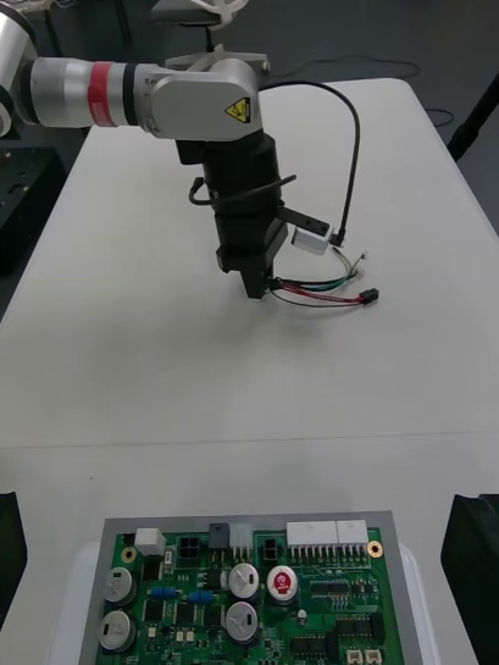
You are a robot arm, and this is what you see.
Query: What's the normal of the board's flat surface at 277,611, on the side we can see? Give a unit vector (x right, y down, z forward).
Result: [-0.08, -0.61, -0.79]
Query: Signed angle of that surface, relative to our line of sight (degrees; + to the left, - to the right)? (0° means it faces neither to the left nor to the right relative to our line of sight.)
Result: 2
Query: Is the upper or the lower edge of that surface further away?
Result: Upper
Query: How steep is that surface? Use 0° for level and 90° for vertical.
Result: 1 degree
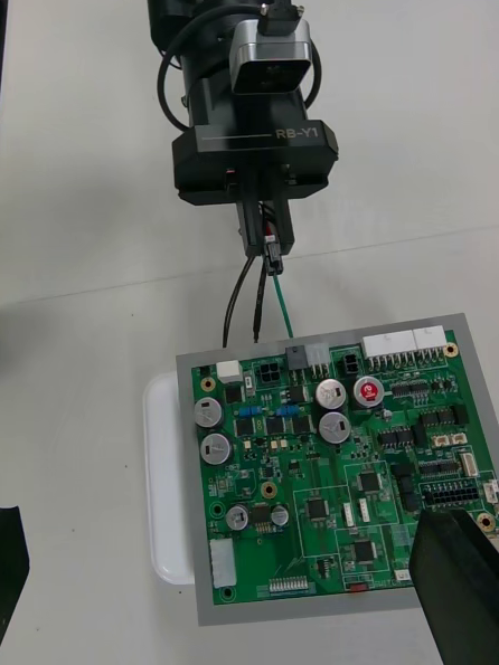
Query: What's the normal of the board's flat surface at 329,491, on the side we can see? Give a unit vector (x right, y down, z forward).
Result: [-0.09, -0.27, -0.96]
